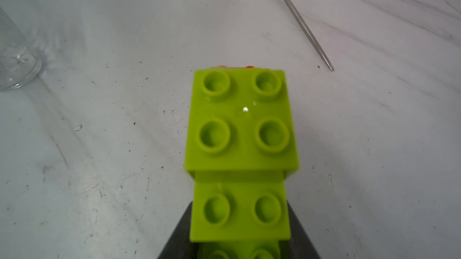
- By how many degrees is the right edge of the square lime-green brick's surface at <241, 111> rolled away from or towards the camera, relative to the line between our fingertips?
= 0 deg
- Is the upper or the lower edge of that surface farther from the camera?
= upper
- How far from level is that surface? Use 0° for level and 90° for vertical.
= 10 deg
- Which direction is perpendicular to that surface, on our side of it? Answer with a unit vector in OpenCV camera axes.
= (-0.03, -0.20, -0.98)
